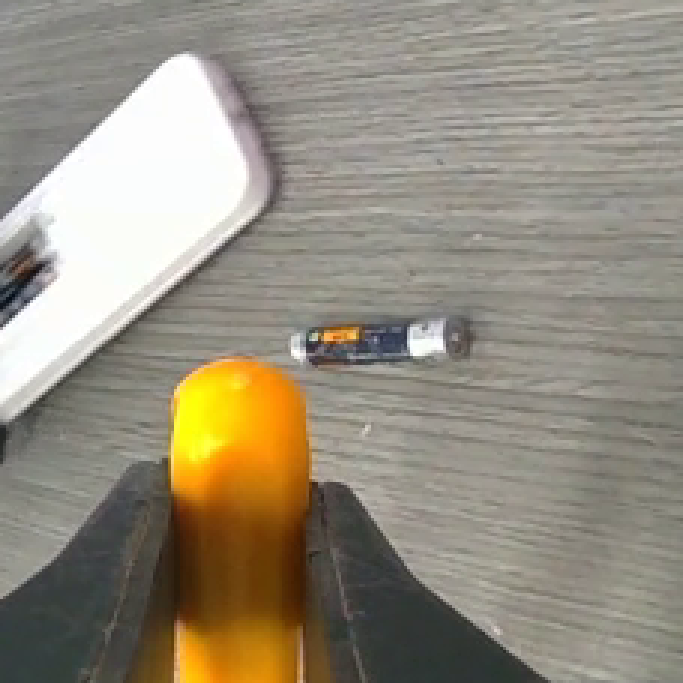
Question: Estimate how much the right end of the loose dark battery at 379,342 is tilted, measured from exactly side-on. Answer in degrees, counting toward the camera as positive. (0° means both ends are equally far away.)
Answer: 34

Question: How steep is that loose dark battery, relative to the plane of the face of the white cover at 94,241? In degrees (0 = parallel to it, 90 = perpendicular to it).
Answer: 4 degrees.

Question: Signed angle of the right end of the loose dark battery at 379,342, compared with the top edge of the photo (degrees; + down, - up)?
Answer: -4

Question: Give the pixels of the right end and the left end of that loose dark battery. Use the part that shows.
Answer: 472,335 and 288,348

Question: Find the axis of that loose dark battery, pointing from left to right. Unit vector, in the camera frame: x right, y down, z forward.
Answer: (0.81, -0.06, -0.58)

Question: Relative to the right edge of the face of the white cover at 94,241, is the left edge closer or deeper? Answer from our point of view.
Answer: Deeper.

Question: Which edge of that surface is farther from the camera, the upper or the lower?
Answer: Upper.

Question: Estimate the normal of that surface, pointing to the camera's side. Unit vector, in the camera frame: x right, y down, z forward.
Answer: (-0.53, -0.19, -0.83)

